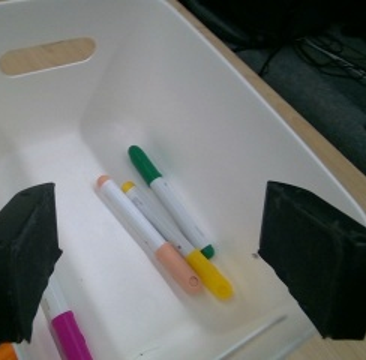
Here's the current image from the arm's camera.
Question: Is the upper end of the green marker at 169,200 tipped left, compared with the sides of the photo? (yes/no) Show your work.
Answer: Ends: upper 130,146; lower 210,257
Result: yes

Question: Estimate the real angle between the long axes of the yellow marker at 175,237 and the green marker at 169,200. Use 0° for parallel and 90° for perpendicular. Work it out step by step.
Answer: Ends: upper 125,183; lower 231,296
Axis, lower to upper (right, down, forward): [-0.69, -0.66, 0.29]
Other ends: upper 130,146; lower 210,257
Other axis, lower to upper: [-0.58, -0.76, 0.29]
Result: 8 deg

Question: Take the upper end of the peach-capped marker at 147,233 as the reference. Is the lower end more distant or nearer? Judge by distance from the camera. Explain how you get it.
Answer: Ends: lower 200,291; upper 98,178
Axis, upper to lower (right, down, forward): [0.69, 0.68, -0.25]
Result: nearer

